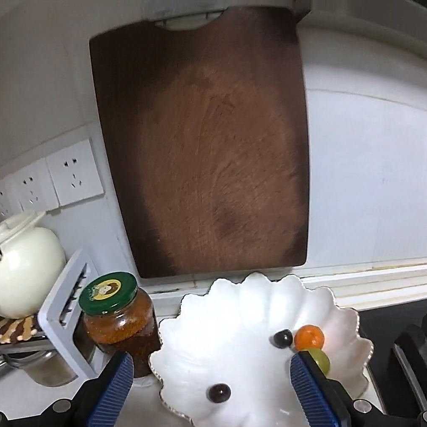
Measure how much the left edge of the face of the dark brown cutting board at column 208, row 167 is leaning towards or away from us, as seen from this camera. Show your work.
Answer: Normal (right, down, forward): (-0.02, 0.34, -0.94)
Result: 2° away
